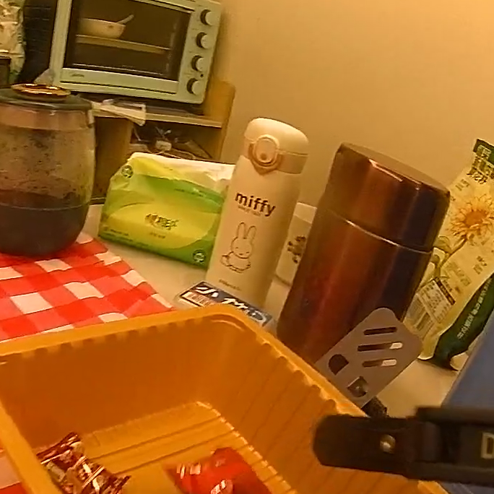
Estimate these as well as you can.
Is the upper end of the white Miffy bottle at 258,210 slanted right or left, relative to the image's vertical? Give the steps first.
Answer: Ends: upper 281,122; lower 232,297
Result: Right
